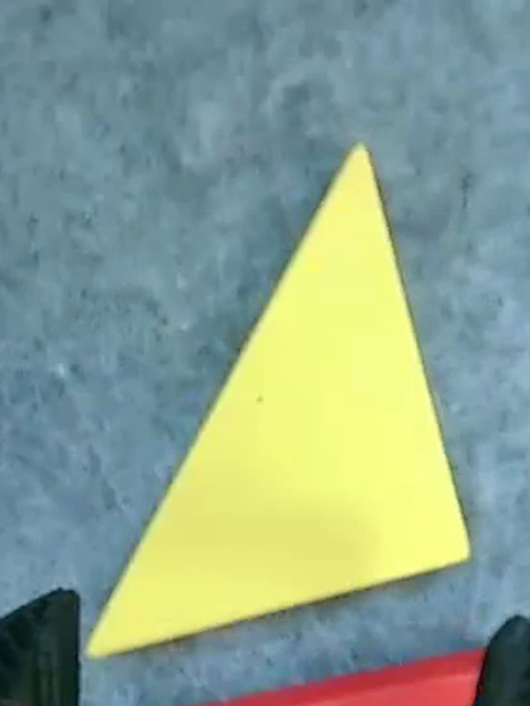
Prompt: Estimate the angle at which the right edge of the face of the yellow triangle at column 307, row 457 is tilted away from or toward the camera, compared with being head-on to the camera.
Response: away by 4°

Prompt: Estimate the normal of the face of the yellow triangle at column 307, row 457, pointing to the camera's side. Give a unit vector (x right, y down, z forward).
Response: [0.01, 0.03, -1.00]

